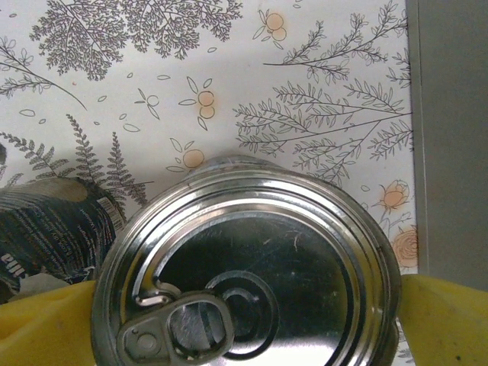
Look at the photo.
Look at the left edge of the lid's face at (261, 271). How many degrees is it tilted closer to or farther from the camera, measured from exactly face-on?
6 degrees closer

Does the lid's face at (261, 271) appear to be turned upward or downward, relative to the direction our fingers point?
up

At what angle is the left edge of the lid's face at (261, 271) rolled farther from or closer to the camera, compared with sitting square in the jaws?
4 degrees closer

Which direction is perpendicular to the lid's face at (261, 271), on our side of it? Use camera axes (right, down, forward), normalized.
x=0.05, y=0.02, z=-1.00

